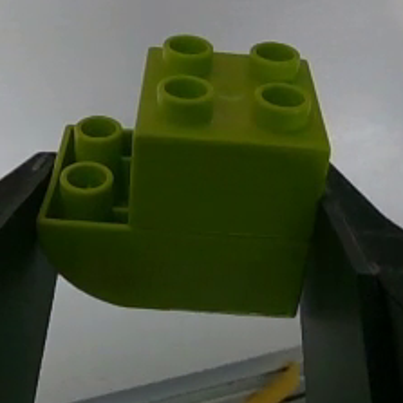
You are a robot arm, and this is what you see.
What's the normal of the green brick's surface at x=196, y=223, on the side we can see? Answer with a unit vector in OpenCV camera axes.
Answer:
x=0.01, y=0.62, z=-0.78
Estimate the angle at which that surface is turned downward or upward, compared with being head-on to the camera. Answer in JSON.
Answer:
{"direction": "down", "degrees": 40}
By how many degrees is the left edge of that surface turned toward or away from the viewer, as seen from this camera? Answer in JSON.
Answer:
{"direction": "none", "degrees": 0}
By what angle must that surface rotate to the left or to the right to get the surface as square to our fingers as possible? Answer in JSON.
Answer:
{"turn": "left", "degrees": 1}
